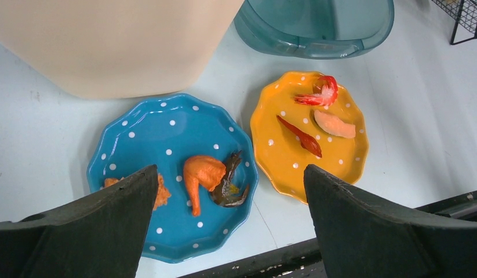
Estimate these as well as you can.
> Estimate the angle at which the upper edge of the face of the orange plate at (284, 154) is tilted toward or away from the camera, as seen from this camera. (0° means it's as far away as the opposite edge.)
6° away from the camera.
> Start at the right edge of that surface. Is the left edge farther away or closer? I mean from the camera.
Closer.
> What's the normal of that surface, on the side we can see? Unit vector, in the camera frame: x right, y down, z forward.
[0.30, -0.14, -0.94]
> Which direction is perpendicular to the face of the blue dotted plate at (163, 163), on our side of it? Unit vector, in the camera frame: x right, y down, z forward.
[0.29, -0.15, -0.95]
